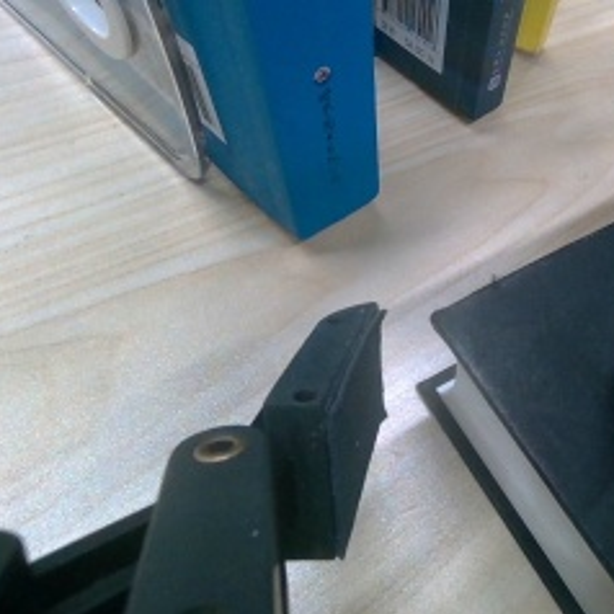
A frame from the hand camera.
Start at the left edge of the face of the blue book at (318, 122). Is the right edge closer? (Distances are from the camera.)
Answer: no
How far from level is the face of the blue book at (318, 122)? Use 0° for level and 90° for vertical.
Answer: 89°
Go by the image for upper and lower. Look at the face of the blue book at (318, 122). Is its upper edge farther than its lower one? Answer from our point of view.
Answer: no
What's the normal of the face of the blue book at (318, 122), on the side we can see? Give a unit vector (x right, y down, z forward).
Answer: (0.51, 0.72, -0.46)
